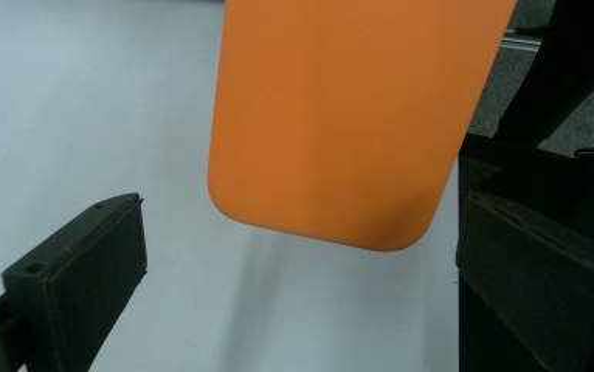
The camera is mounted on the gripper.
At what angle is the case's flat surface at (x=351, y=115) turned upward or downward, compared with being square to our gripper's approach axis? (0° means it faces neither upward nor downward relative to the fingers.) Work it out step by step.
Normal (right, down, forward): x=-0.04, y=0.34, z=-0.94
Fingers: x=-0.09, y=-0.32, z=0.94
Result: 2 deg down
